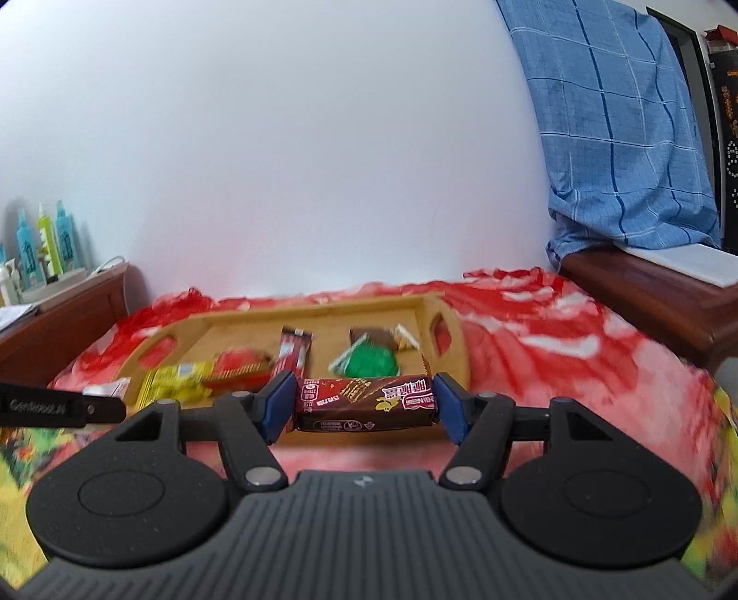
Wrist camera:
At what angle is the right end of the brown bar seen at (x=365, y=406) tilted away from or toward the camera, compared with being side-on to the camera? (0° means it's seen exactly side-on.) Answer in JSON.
{"direction": "toward", "degrees": 2}
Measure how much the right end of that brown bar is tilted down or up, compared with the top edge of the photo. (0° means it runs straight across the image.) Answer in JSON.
{"direction": "up", "degrees": 2}
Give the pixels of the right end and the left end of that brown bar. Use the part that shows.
(x=436, y=402) and (x=293, y=407)
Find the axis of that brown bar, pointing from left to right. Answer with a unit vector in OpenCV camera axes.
[1.00, -0.04, 0.00]
